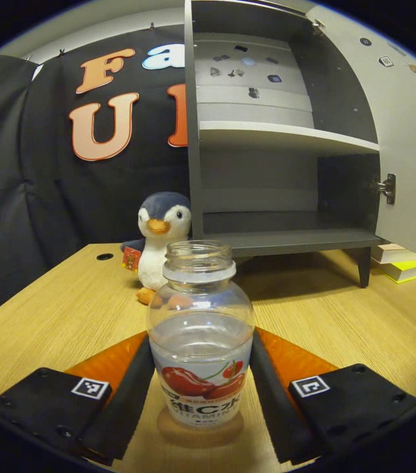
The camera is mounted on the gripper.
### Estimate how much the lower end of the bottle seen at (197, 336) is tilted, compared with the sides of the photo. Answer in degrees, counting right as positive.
2

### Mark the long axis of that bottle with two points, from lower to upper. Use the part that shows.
(201, 427) and (194, 240)

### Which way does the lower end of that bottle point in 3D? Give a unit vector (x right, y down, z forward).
(0.04, 0.99, -0.14)

